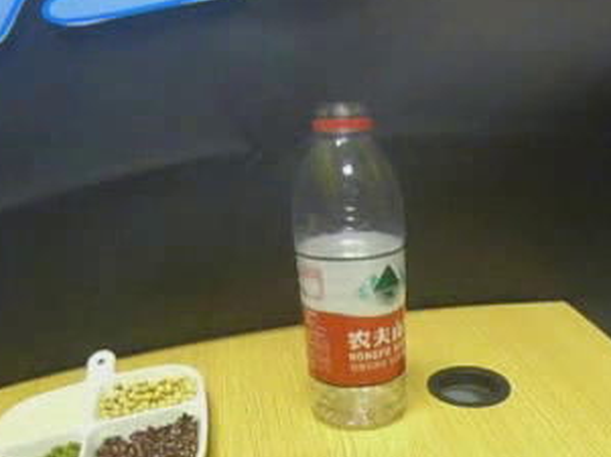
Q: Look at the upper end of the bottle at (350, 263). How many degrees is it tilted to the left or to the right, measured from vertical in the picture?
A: Left by 3°.
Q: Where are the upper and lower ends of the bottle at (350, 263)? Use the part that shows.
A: (340, 102) and (359, 427)
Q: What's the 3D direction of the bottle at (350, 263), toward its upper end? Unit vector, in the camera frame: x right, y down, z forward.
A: [-0.07, -1.00, -0.05]
